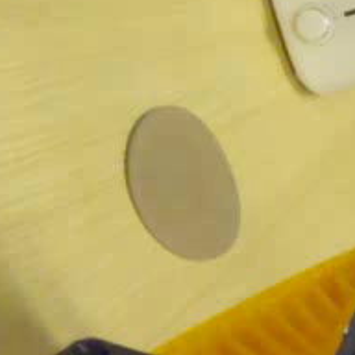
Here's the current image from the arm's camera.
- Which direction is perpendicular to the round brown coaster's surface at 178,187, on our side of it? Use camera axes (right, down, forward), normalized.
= x=0.77, y=-0.20, z=-0.61
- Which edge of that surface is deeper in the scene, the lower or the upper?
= Upper.
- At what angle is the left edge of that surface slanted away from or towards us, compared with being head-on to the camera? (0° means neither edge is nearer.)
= Towards by 51 degrees.
